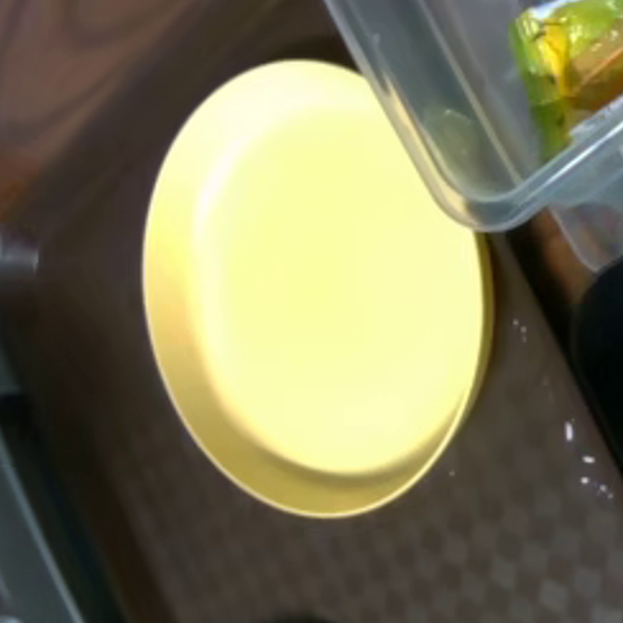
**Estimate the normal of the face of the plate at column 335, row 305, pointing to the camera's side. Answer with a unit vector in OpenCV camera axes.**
x=-0.71, y=0.03, z=-0.70

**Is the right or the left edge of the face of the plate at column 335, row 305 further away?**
the left edge

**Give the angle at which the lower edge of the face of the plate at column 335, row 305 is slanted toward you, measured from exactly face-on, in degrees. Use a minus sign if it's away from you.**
-2

